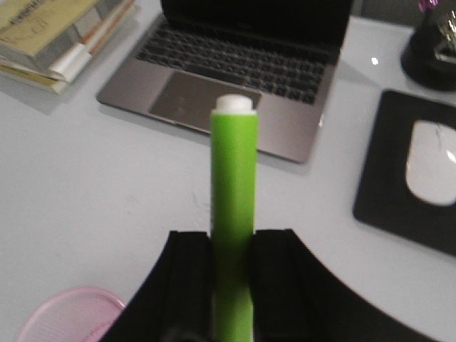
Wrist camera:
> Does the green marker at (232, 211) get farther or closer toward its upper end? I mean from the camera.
Closer
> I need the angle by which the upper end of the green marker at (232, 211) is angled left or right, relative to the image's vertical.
Right by 1°
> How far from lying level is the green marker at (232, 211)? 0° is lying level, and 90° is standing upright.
45°
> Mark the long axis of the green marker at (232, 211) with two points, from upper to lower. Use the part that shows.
(234, 95) and (230, 341)
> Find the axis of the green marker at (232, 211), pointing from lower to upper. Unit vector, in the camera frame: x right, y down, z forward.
[0.01, -0.97, -0.24]
